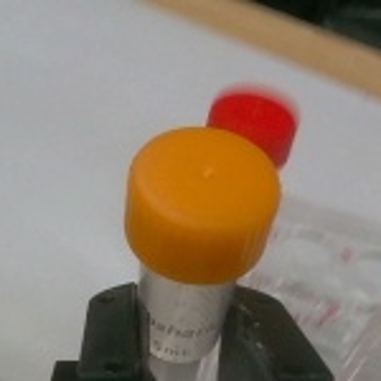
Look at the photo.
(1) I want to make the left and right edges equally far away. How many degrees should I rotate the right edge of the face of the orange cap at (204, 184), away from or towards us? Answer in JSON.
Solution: {"turn": "towards", "degrees": 10}
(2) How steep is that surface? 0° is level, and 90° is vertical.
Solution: 7 degrees
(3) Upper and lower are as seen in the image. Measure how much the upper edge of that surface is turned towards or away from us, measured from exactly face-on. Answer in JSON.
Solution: {"direction": "away", "degrees": 42}
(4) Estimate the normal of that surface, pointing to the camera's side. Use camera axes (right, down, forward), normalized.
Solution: [0.10, -0.66, -0.74]
